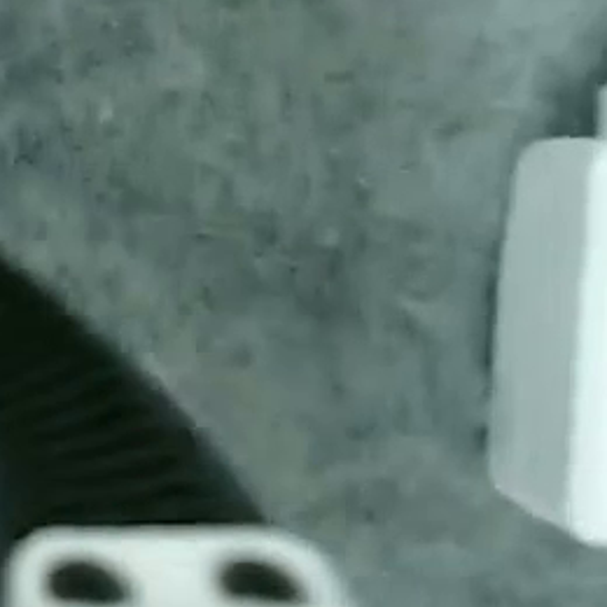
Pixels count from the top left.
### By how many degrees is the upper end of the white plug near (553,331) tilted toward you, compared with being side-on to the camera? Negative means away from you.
7

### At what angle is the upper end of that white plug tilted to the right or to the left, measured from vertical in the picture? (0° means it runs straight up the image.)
2 degrees right

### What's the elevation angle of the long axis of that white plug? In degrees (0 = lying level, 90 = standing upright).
7 degrees

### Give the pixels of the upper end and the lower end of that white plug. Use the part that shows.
(559,137) and (544,534)

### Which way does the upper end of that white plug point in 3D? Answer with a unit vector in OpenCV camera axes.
(0.07, -0.99, -0.12)

